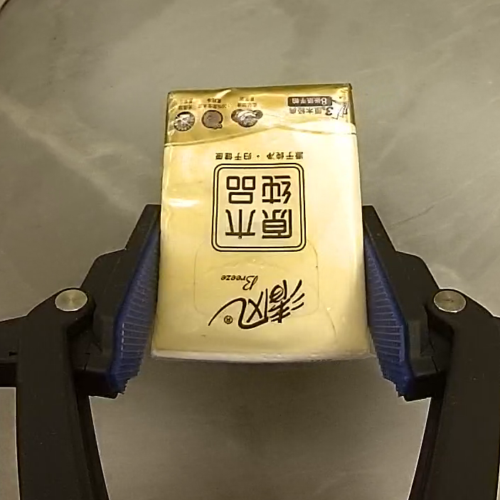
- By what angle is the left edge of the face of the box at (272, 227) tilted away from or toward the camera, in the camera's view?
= away by 1 degree
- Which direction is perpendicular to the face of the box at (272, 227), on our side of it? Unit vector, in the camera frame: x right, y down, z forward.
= (-0.07, -0.08, -0.99)
